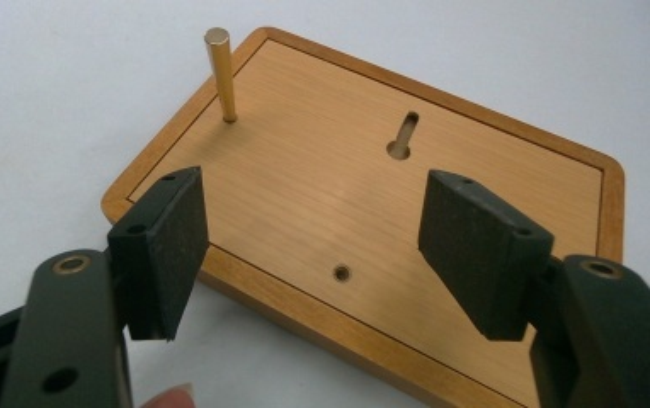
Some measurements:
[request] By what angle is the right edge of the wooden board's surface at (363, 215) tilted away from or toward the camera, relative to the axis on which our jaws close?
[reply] 3 degrees away from the camera.
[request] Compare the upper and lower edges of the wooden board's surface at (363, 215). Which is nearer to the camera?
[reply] The lower edge.
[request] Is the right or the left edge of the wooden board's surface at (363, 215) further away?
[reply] The right edge.
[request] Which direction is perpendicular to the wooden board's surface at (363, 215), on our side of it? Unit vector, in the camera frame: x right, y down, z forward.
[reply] [0.13, -0.48, -0.87]
